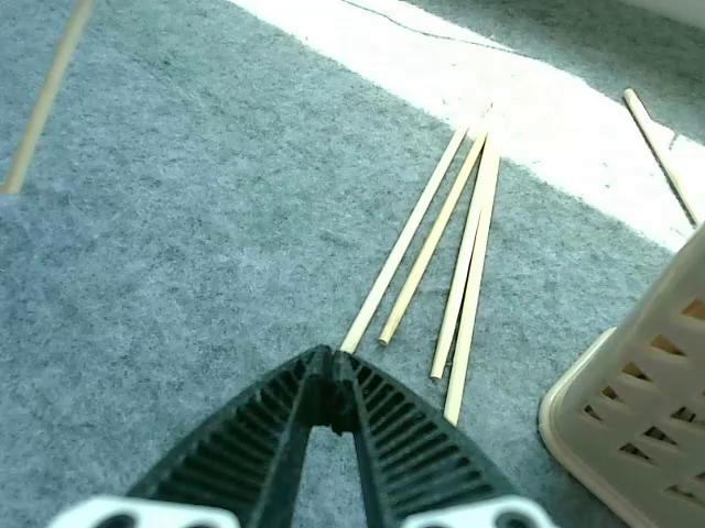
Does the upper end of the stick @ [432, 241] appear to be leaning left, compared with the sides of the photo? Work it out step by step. Ends: upper [484, 133]; lower [382, 344]
Result: no
